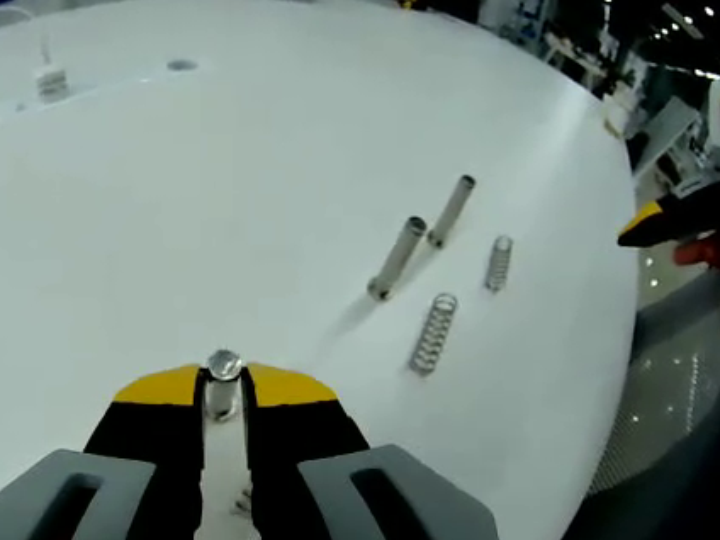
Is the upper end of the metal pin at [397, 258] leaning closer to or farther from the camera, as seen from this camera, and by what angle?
44 deg closer
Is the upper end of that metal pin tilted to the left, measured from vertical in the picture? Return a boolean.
False
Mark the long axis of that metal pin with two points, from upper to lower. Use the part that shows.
[420, 218] and [374, 298]
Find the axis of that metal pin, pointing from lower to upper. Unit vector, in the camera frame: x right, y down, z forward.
x=0.31, y=-0.61, z=-0.73
